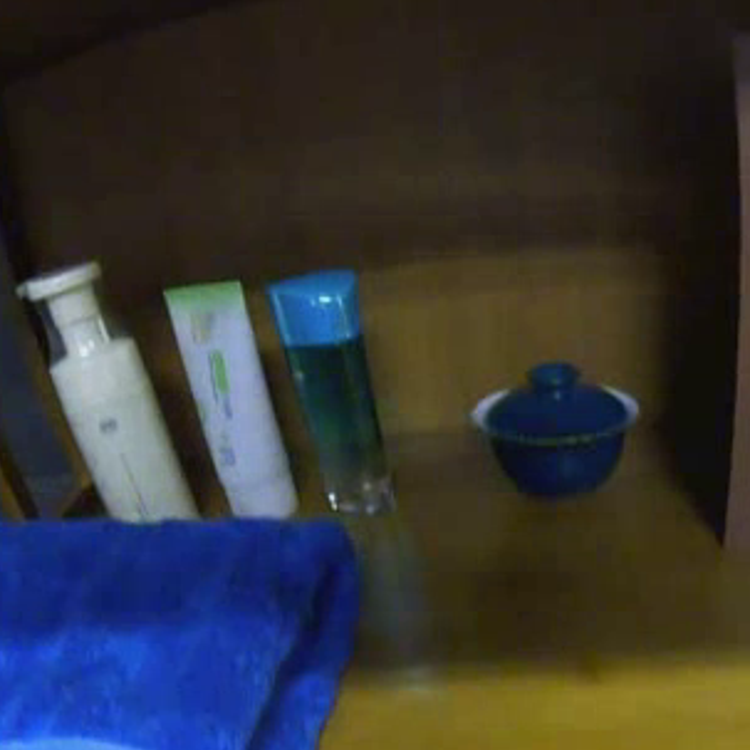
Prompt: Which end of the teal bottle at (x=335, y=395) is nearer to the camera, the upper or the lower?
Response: the upper end

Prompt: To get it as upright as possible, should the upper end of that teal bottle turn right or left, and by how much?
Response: turn it 1 deg left

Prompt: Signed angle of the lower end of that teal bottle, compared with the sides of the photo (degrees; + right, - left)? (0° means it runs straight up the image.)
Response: 13

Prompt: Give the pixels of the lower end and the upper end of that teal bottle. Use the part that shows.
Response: (x=366, y=517) and (x=307, y=274)

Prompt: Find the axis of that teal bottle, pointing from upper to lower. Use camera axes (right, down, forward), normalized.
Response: [0.17, 0.90, 0.39]

